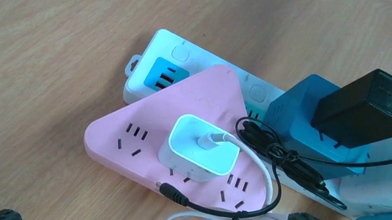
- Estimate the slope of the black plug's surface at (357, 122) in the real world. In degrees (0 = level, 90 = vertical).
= 88°.
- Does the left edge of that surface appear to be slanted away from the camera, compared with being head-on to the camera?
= Yes.
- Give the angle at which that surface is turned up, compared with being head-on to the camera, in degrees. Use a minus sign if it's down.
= -55
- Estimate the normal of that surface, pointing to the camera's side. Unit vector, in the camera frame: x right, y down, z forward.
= [-0.43, 0.79, -0.44]
